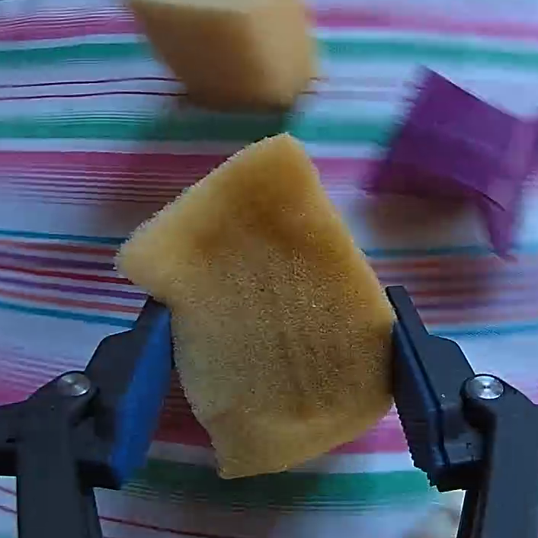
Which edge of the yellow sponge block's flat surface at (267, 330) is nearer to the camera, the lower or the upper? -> the upper edge
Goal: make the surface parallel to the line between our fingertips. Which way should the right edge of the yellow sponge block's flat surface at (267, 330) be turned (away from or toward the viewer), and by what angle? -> turn it 2° away from the viewer
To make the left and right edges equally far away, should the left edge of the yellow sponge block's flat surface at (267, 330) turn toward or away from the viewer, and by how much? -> turn it 4° toward the viewer
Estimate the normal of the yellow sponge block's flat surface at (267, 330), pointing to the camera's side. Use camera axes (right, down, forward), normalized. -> x=-0.06, y=0.07, z=-1.00
